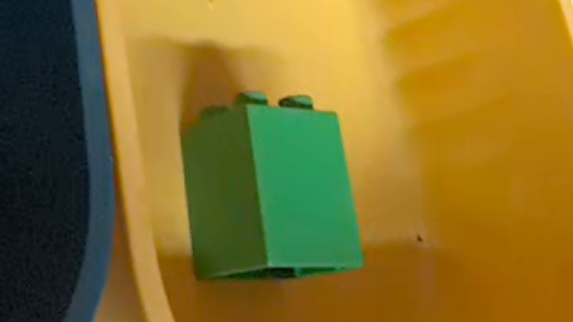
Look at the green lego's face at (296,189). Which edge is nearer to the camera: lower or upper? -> The lower edge.
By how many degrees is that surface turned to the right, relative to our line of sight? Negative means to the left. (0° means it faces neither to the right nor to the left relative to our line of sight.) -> 41
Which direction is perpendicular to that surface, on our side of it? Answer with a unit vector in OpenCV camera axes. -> (0.63, -0.21, -0.75)
